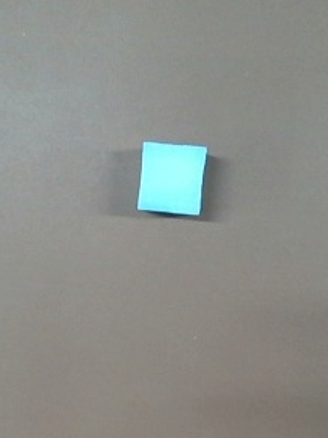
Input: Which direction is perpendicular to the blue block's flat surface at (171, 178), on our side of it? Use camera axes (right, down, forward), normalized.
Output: (0.00, 0.01, -1.00)
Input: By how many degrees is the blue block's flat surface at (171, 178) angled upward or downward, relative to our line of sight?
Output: 3 degrees up
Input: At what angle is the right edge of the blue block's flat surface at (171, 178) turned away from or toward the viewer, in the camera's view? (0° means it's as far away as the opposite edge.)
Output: 1 degree away
